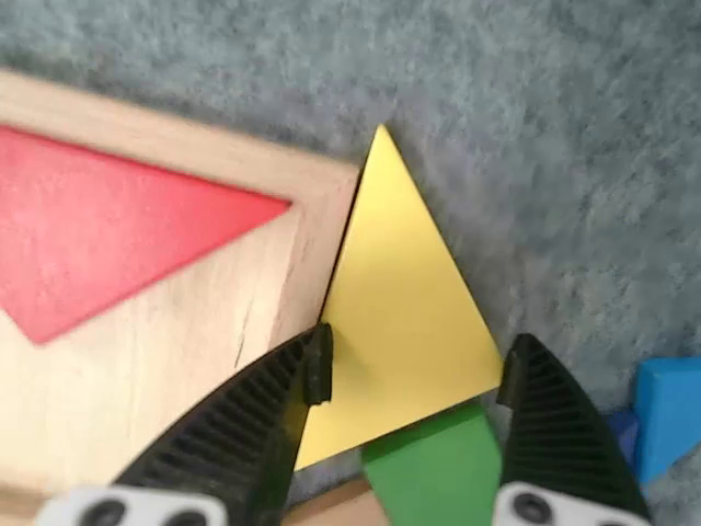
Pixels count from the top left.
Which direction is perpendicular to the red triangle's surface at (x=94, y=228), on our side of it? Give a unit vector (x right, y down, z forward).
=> (0.03, 0.36, -0.93)
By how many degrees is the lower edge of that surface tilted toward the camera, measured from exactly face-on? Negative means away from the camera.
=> -19
